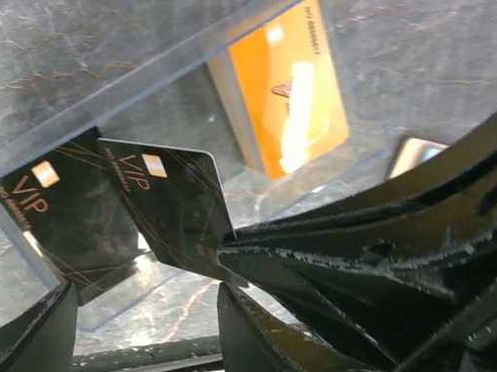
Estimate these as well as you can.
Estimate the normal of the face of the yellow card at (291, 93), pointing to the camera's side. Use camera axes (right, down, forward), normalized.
x=0.48, y=0.27, z=-0.83

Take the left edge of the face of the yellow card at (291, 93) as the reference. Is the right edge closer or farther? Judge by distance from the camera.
farther

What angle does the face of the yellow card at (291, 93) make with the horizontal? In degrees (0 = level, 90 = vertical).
0 deg

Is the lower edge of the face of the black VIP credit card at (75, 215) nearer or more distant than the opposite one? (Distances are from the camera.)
more distant

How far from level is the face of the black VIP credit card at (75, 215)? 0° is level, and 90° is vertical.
0 deg

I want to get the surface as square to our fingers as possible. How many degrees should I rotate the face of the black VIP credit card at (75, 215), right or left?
turn it 19 deg left

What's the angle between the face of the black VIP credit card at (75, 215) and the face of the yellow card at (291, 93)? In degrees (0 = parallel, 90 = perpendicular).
0 deg

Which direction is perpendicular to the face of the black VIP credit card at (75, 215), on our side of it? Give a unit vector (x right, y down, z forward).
x=0.48, y=0.27, z=-0.84

